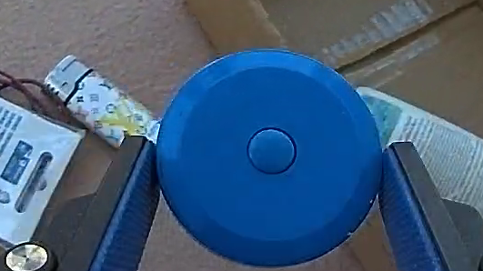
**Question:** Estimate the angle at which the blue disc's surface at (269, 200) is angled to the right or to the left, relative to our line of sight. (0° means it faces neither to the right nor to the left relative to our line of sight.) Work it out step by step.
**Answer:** Normal (right, down, forward): [0.00, -0.14, -0.99]
Result: 3 degrees right.

